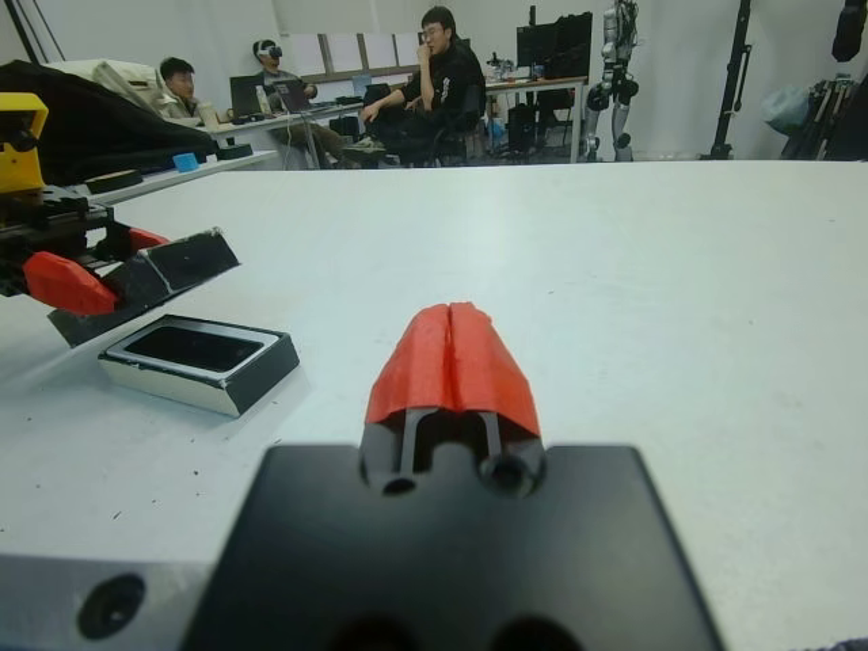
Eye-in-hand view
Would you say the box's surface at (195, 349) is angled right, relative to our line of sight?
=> No.
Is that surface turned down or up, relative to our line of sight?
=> Up.
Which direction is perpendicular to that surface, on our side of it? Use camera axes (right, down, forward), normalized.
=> (-0.12, -0.86, -0.50)
